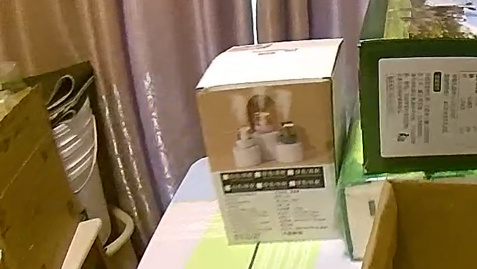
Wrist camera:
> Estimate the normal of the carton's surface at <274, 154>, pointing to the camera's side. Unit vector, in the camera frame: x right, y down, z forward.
x=-0.25, y=0.44, z=-0.86
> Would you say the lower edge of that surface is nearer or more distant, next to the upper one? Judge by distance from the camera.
More distant.
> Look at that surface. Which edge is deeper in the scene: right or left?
Left.
